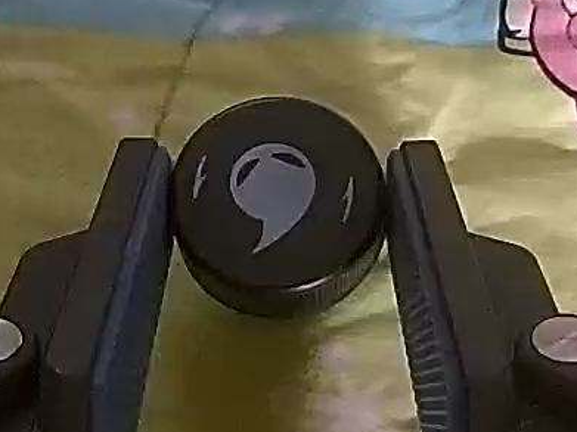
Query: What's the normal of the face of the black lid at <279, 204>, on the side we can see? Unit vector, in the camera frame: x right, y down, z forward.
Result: [-0.07, -0.30, -0.95]
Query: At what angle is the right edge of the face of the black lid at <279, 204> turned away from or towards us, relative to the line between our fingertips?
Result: 4° towards us
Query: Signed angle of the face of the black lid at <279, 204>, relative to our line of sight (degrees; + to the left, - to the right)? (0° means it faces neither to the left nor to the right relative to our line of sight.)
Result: 5
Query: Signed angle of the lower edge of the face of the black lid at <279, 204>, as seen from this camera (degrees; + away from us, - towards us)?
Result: -18
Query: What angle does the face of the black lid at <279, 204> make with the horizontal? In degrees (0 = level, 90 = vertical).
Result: 5°
